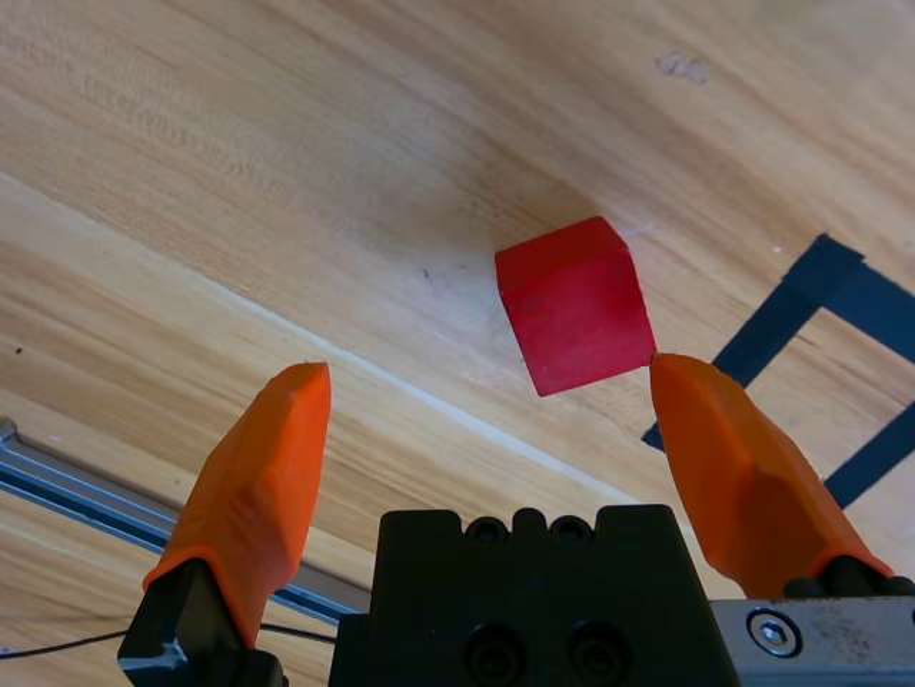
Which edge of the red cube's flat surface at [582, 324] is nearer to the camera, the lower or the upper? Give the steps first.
Normal (right, down, forward): x=-0.04, y=0.42, z=-0.91
Result: Upper
